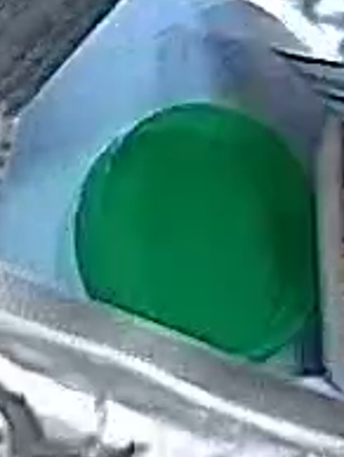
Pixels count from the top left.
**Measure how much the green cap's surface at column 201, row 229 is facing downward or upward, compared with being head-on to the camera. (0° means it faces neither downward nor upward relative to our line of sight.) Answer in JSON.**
{"direction": "up", "degrees": 12}

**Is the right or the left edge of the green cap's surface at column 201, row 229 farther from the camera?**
the right edge

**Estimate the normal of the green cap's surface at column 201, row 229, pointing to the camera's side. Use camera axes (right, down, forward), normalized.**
(0.58, -0.17, -0.79)

